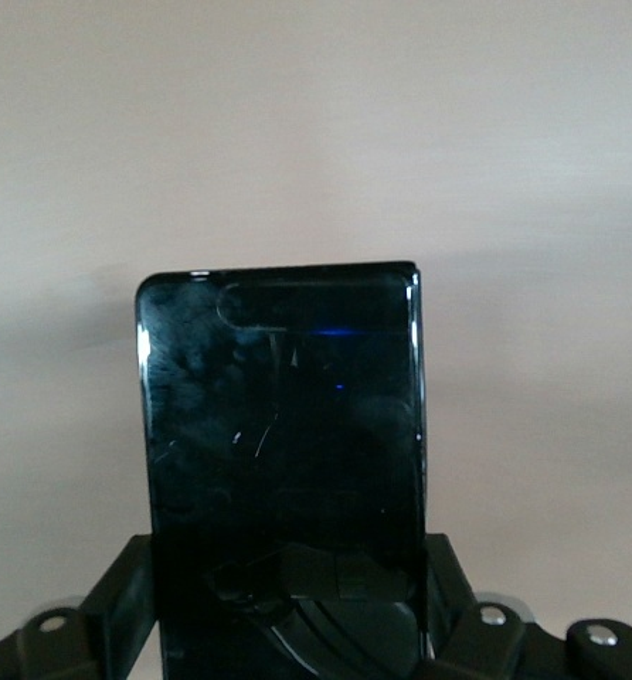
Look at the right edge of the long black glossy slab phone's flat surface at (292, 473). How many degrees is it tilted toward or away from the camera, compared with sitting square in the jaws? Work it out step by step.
Normal (right, down, forward): (-0.10, 0.08, -0.99)
Line between the fingertips: (1.00, -0.02, -0.02)
Result: 5° toward the camera

